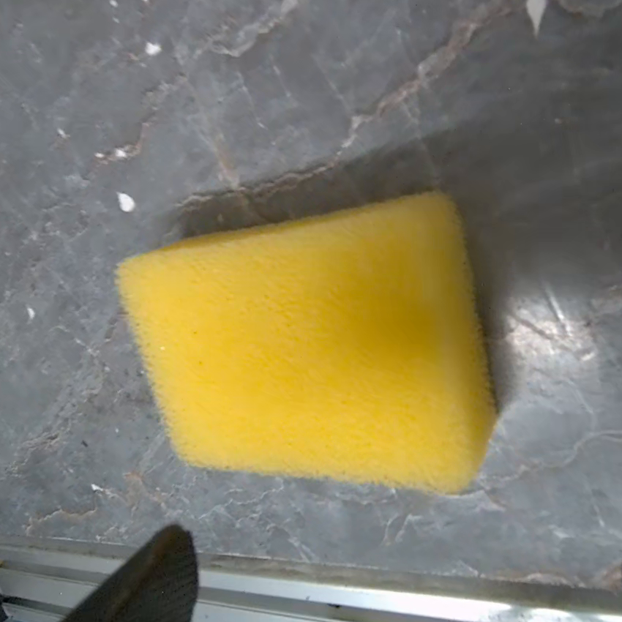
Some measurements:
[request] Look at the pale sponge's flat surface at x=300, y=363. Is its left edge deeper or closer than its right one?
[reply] deeper
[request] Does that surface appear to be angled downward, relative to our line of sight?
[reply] yes
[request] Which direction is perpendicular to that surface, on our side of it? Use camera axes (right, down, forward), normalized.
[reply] [-0.55, 0.36, -0.75]
